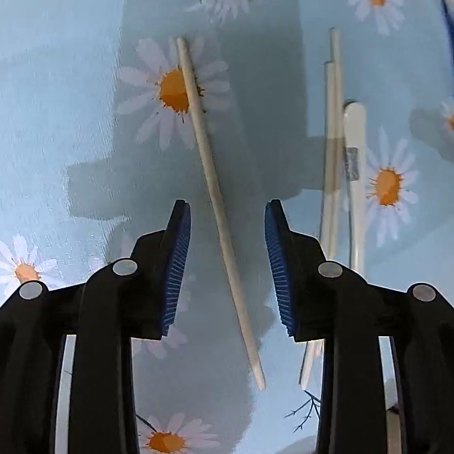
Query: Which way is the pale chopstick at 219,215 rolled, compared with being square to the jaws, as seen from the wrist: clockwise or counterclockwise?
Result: CCW.
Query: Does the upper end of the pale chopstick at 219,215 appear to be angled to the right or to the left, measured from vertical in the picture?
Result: Left.
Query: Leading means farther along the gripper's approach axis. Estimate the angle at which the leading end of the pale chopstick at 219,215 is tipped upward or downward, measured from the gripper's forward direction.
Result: 70° up.
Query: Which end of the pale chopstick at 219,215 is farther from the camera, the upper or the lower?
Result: Lower.
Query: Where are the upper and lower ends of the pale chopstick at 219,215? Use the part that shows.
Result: 182,36 and 262,390
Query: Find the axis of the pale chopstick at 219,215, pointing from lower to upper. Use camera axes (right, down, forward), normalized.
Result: [-0.21, -0.95, -0.22]
